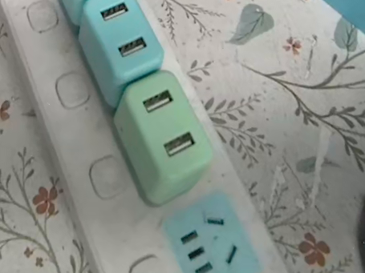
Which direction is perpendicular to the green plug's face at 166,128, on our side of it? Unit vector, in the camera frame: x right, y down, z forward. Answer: x=0.20, y=-0.28, z=-0.94
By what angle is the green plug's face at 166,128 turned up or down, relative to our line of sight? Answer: 17° up
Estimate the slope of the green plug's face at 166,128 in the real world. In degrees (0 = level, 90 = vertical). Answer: 1°
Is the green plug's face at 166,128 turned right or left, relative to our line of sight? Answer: right
